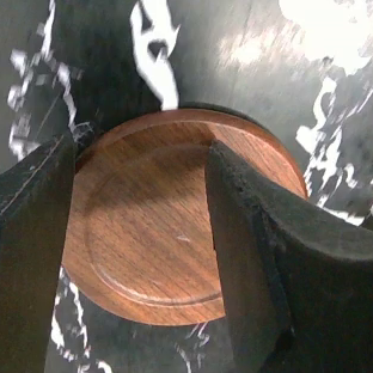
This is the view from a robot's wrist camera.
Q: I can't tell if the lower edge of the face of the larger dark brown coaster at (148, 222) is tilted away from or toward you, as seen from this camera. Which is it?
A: away
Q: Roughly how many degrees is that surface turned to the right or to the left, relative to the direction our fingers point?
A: 3° right
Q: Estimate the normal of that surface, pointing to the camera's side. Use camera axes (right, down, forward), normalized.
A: x=0.12, y=0.54, z=-0.83
